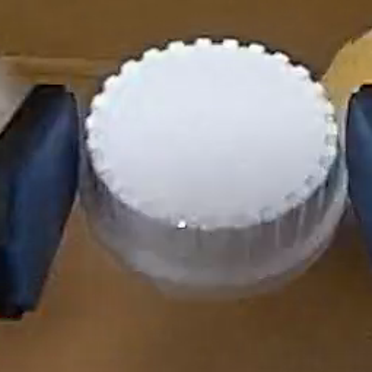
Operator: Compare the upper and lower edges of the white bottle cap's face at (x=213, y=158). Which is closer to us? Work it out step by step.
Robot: Normal (right, down, forward): x=-0.08, y=-0.60, z=-0.79
Result: Lower.
